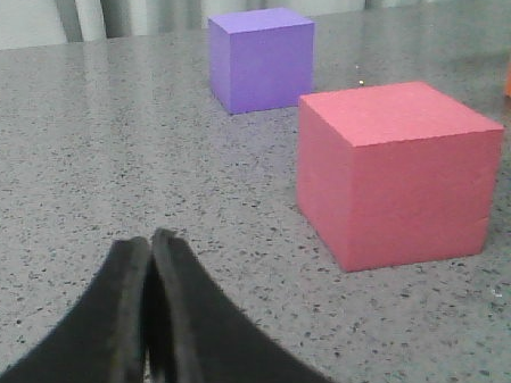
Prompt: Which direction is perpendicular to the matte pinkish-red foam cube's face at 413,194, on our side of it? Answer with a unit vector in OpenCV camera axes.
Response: (0.25, 0.47, -0.85)

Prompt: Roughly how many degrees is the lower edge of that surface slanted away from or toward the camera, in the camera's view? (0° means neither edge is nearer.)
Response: away from the camera by 32 deg

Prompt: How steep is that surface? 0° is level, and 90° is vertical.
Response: 89 deg

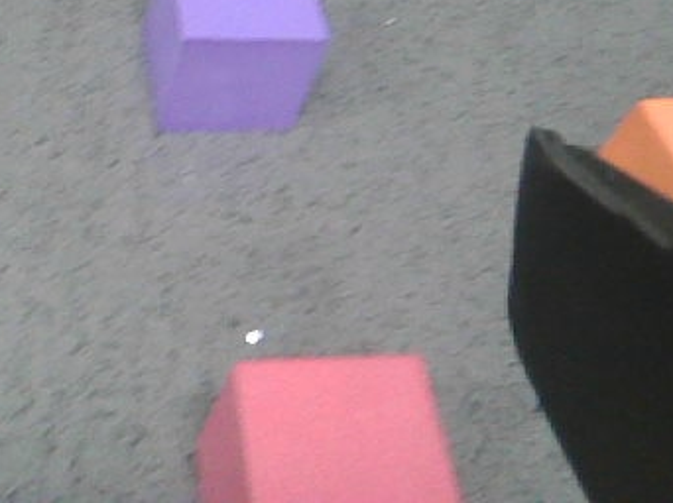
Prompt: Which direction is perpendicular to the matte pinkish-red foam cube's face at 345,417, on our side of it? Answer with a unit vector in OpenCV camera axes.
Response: (0.26, -0.51, -0.82)

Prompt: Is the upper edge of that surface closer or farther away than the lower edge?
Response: farther away

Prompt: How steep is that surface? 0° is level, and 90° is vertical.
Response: 2 deg

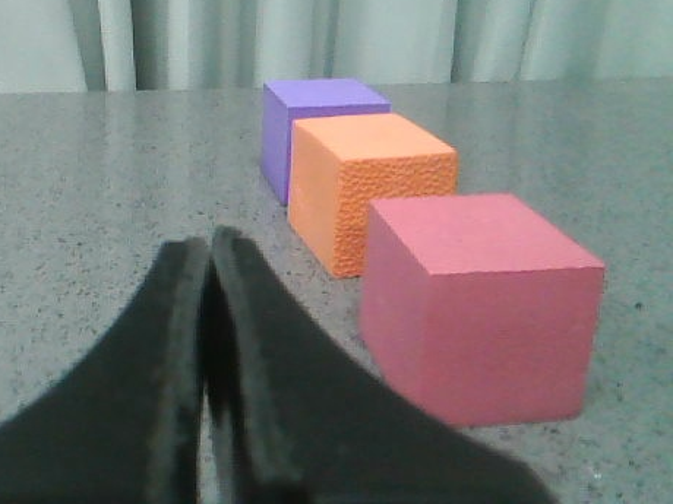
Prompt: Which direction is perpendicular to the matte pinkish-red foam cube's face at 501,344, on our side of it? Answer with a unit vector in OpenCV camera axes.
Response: (0.25, 0.44, -0.86)

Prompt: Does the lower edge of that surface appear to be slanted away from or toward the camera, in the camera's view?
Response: away from the camera

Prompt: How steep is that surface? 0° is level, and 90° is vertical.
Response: 89 deg

